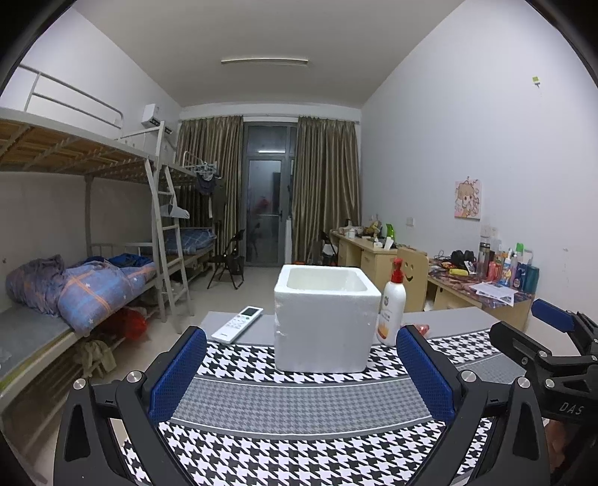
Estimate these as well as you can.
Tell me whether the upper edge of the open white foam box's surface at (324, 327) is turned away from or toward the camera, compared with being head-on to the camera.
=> toward
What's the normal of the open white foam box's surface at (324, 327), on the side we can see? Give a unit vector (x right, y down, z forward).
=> [-0.03, 0.14, -0.99]
